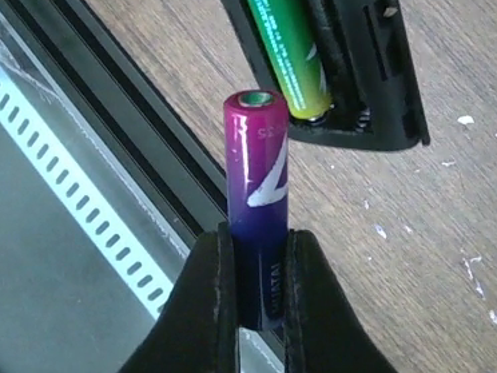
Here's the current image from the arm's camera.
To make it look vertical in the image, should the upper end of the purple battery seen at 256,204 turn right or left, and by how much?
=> turn it right by 3 degrees
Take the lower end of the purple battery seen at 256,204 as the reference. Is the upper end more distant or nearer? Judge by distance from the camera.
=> nearer
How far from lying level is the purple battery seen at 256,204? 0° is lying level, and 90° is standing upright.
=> 2 degrees
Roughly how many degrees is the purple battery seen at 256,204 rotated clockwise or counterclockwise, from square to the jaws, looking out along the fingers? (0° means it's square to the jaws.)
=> counterclockwise by 2 degrees
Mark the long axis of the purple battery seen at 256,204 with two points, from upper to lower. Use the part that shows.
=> 250,91 and 263,329
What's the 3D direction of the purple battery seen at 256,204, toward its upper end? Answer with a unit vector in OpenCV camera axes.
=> x=-0.06, y=-0.86, z=-0.50
